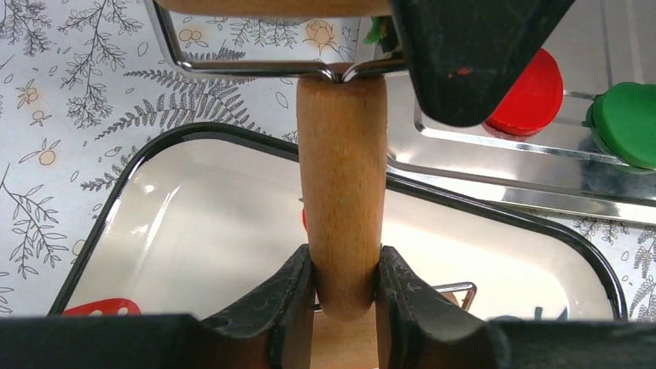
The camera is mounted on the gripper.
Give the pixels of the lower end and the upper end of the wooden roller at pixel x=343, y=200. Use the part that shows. x=346, y=320 and x=340, y=78
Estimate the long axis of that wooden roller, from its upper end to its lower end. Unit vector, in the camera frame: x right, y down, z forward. [0.04, 0.86, 0.51]
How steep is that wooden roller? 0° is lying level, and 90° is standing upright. 51 degrees.
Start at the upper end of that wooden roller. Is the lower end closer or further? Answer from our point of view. Further.
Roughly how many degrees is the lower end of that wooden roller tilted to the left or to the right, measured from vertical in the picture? To the right by 1 degree.
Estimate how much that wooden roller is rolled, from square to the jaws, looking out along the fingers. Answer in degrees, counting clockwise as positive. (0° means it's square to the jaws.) 0
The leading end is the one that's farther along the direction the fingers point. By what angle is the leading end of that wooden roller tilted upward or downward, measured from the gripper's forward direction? Upward by 74 degrees.
